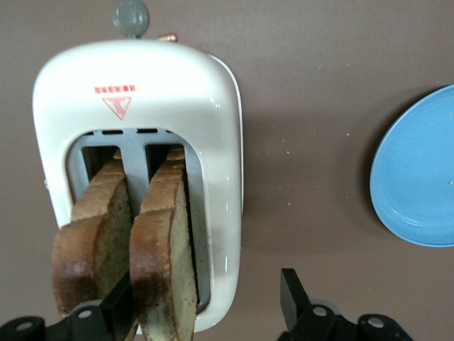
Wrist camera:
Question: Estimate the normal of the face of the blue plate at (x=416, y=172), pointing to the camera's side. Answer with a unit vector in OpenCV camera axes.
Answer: x=-0.01, y=0.31, z=-0.95

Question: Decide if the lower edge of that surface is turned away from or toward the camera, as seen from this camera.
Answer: away

